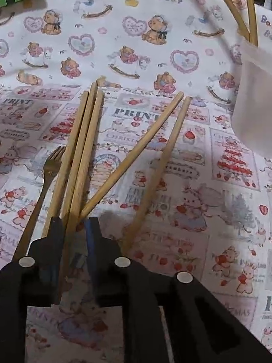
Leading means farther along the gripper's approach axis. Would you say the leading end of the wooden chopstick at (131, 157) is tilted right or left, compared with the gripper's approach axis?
Right
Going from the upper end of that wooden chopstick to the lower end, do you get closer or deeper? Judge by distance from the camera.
Closer
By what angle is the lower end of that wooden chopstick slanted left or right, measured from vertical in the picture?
Left by 39 degrees
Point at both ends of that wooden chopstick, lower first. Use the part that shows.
(77, 220) and (182, 92)
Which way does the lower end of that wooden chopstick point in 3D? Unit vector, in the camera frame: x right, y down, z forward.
(-0.51, 0.67, -0.54)
